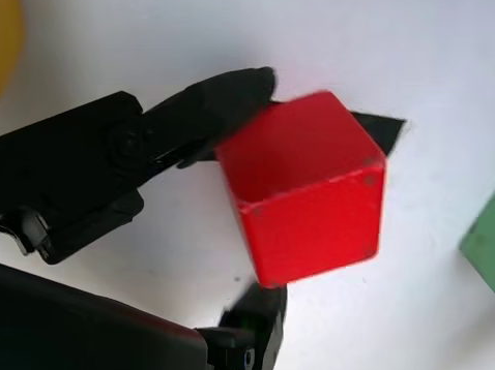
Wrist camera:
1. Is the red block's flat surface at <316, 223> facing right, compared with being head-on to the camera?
Yes.
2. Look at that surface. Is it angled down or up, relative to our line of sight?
Down.
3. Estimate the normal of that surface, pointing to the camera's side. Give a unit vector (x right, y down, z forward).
(0.25, 0.63, -0.73)
